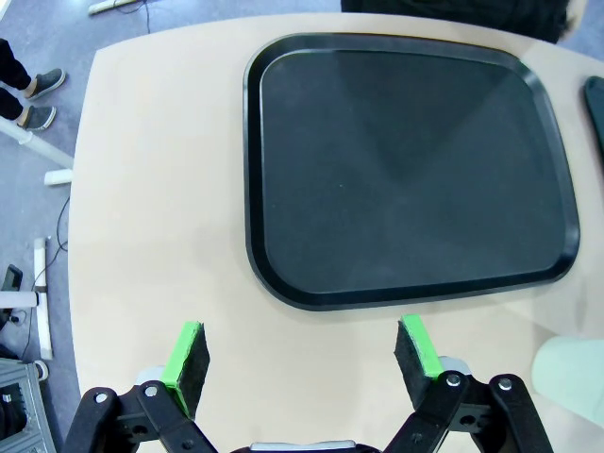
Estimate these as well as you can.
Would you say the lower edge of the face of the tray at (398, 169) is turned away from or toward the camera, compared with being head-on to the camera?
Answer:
toward
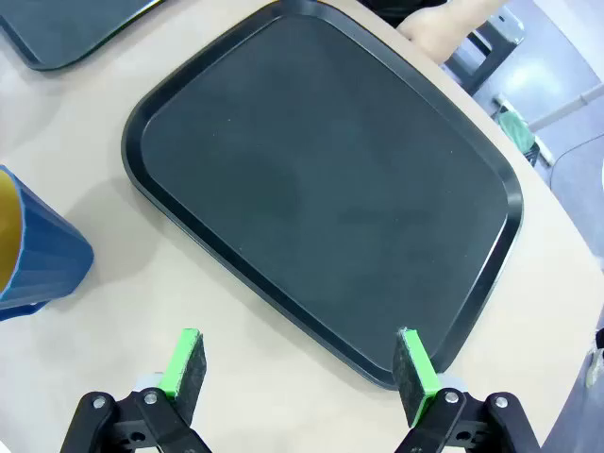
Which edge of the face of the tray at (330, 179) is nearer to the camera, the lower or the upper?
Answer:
lower
